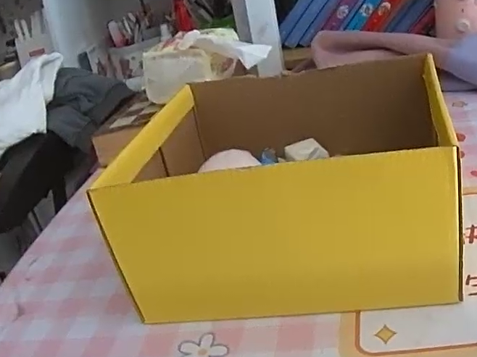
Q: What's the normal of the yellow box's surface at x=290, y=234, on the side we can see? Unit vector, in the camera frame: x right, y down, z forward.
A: (-0.21, 0.48, -0.85)
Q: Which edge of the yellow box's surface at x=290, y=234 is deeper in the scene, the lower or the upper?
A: lower
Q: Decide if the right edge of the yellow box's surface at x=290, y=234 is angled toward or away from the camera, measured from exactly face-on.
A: toward
